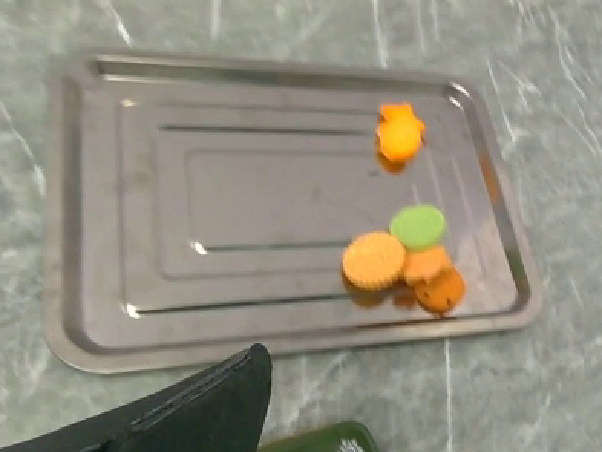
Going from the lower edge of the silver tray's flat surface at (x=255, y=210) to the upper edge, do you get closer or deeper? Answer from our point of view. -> deeper
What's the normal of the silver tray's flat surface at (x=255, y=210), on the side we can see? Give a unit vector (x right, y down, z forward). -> [0.12, -0.52, -0.85]
